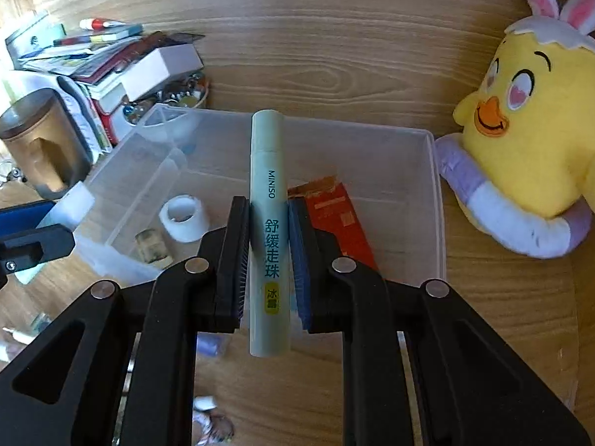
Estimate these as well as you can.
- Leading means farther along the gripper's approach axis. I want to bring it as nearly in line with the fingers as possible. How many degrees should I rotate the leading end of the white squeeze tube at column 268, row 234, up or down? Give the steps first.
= Ends: upper column 269, row 110; lower column 267, row 357
Axis, lower to upper (right, down, forward): [-0.03, -0.96, 0.29]
Fingers: [-0.10, -0.53, 0.84]
Result: Turn it 41° down
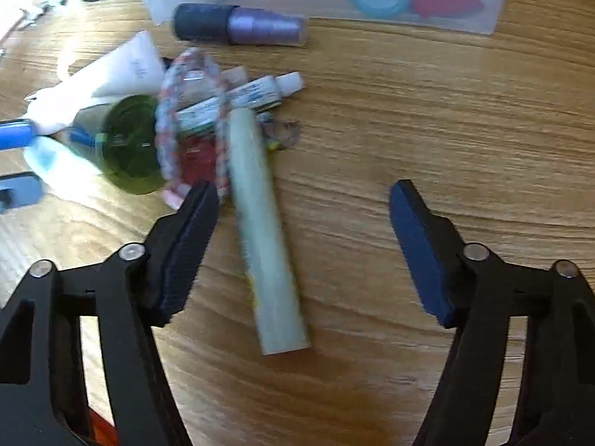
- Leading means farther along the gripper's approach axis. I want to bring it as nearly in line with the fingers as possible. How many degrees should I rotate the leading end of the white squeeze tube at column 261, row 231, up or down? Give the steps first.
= Ends: upper column 239, row 107; lower column 290, row 351
Axis, lower to upper (right, down, forward): [-0.23, -0.91, 0.35]
Fingers: [0.01, -0.58, 0.81]
Result: Turn it 34° down
